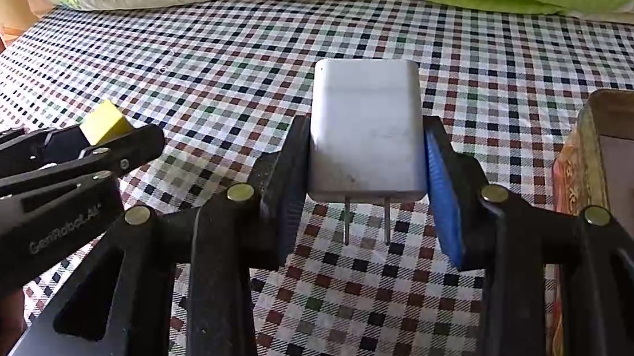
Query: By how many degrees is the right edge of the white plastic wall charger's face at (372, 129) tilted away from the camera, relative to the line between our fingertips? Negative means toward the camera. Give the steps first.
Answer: Normal (right, down, forward): [-0.13, -0.19, -0.97]
Line between the fingertips: [0.99, 0.03, -0.13]
Result: -1
